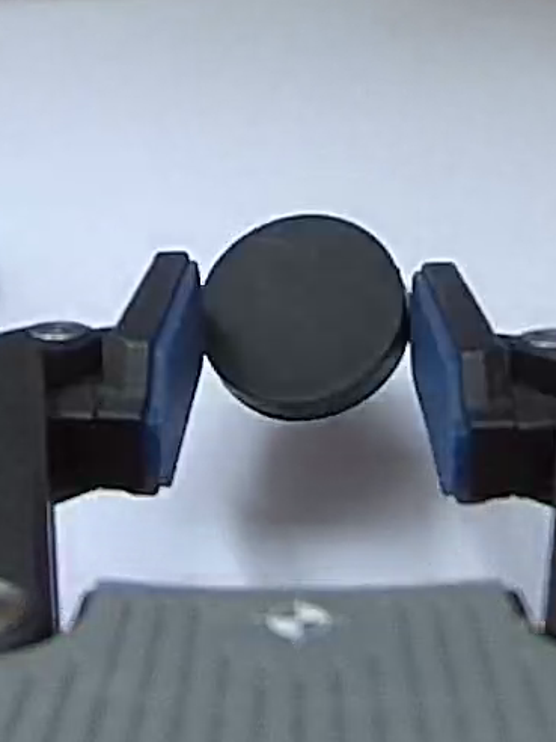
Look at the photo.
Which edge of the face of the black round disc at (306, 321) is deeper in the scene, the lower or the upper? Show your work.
Normal (right, down, forward): (-0.19, -0.37, -0.91)
Result: Upper
